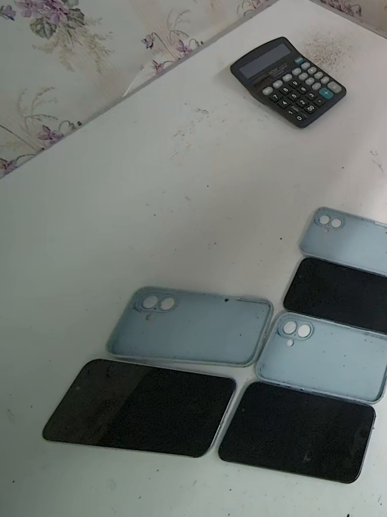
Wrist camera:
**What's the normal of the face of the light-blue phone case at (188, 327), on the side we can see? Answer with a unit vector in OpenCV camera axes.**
[-0.34, -0.42, -0.84]

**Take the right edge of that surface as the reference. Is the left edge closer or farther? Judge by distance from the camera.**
farther

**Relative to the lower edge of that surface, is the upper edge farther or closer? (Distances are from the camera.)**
farther

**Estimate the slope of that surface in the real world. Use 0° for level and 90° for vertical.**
0 deg

